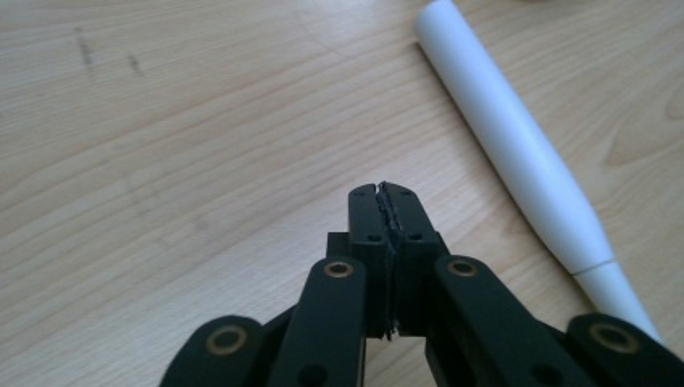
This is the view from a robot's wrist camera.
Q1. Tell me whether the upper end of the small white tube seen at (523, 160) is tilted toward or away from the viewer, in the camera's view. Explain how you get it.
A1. Ends: upper (423, 9); lower (643, 343)
Axis, lower to upper (right, down, forward): x=-0.37, y=-0.86, z=0.35
Result: away

